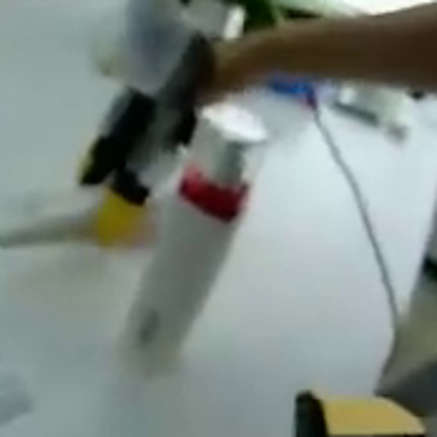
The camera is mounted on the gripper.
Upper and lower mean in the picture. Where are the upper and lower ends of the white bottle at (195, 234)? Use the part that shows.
(241, 108) and (141, 357)
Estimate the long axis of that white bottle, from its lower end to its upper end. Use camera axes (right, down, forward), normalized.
(0.35, -0.85, -0.39)
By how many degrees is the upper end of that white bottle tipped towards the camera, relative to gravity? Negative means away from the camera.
-5
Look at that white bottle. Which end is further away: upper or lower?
The lower end.
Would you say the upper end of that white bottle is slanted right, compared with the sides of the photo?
Yes.
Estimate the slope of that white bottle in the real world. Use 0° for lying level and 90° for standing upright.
85 degrees.
